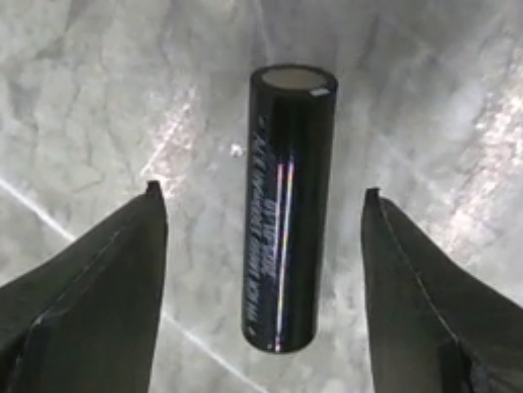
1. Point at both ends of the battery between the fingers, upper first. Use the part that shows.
292,65 and 279,353
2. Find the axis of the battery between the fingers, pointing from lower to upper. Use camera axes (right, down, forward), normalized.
(0.03, -0.87, -0.49)
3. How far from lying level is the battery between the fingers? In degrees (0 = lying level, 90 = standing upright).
1°
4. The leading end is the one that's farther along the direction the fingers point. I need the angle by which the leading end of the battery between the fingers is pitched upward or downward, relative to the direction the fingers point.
63° up
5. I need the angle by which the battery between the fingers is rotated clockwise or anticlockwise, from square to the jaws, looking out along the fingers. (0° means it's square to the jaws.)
3° clockwise
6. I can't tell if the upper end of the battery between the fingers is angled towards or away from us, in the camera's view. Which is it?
towards
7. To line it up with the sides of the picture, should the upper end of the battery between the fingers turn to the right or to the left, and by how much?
turn it 3° left
